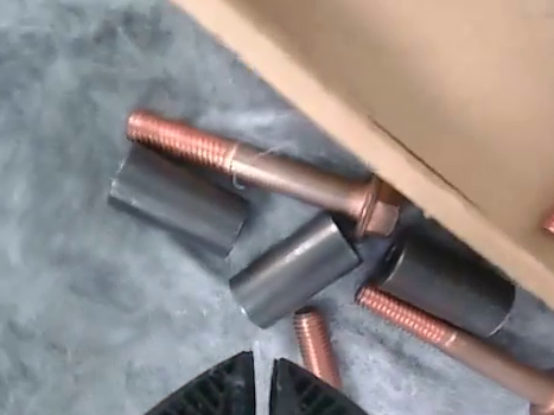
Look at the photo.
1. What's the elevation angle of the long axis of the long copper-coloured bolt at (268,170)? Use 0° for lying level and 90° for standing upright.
7°
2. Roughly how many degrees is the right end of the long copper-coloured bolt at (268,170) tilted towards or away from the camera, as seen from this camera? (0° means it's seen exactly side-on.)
Towards the camera by 11°
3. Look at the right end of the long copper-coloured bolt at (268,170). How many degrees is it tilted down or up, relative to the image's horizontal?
Down by 19°
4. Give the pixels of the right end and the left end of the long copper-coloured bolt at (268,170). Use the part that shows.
(399,215) and (128,121)
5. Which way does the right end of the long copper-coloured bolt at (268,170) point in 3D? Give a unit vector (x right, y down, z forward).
x=0.94, y=0.32, z=-0.14
